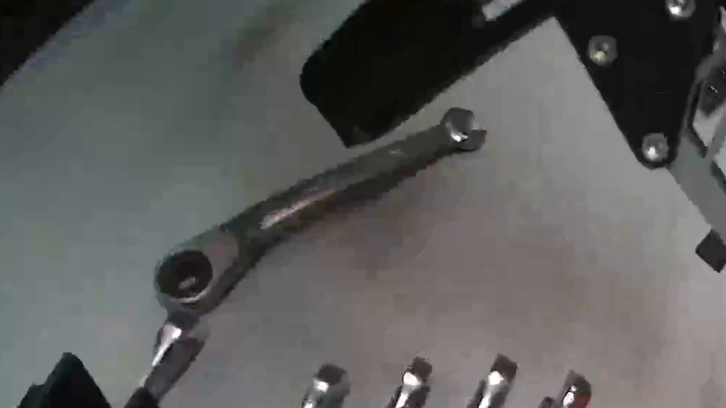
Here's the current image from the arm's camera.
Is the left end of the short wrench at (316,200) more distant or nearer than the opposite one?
Nearer.
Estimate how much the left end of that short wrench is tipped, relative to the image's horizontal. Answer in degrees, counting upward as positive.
-28
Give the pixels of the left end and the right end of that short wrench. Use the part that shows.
(155,295) and (479,120)
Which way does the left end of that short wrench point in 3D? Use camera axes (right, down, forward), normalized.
x=-0.73, y=0.40, z=-0.55
